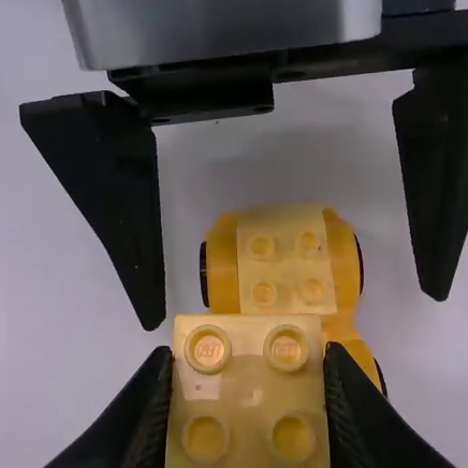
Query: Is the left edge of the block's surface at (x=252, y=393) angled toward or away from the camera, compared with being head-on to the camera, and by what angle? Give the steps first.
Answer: Normal (right, down, forward): x=-0.05, y=-0.38, z=-0.92
Result: 1° away
